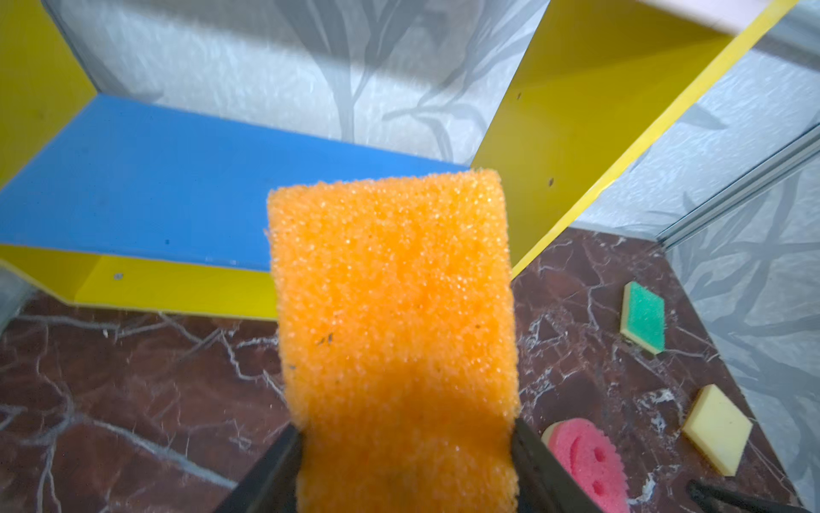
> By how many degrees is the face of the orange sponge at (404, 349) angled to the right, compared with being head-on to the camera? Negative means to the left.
1
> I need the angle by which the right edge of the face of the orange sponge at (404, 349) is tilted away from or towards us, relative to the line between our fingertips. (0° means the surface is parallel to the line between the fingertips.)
Away by 1°
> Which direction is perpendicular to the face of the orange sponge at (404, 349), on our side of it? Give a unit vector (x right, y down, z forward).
x=0.04, y=-0.01, z=-1.00
